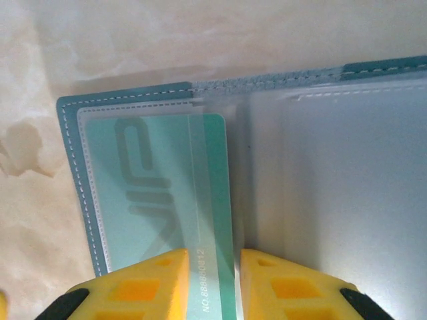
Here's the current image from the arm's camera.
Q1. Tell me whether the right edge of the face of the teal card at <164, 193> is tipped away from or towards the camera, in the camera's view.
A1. Towards the camera

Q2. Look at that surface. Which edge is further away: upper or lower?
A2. The lower edge

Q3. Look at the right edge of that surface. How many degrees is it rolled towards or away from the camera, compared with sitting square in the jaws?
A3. Towards the camera by 22 deg

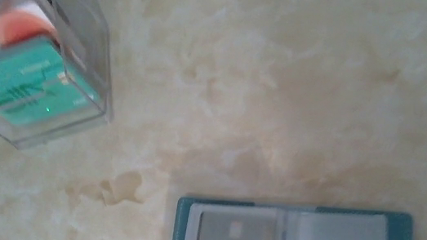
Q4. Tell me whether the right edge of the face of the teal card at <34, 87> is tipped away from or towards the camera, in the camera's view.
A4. Towards the camera

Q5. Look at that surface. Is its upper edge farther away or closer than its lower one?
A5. Closer

